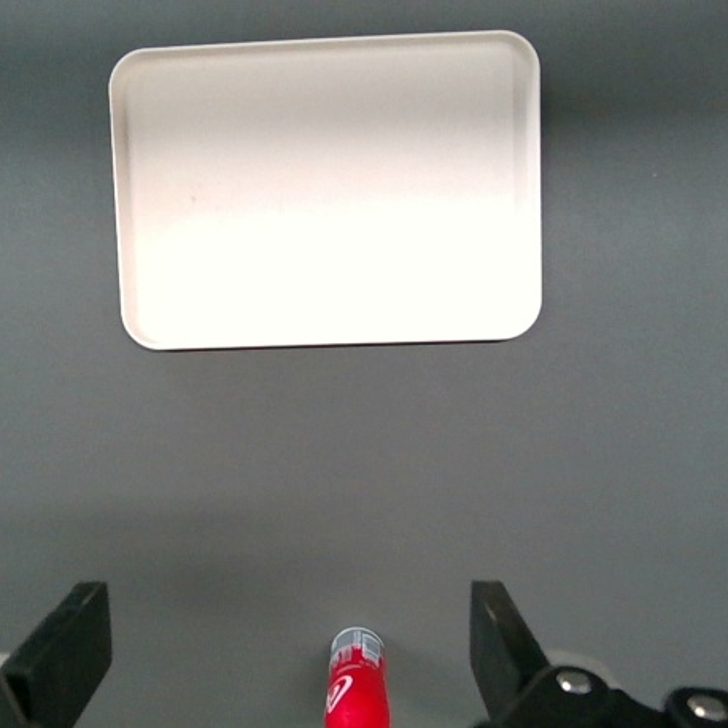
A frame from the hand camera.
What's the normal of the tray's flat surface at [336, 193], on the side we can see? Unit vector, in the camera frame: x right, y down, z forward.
x=0.03, y=0.06, z=-1.00
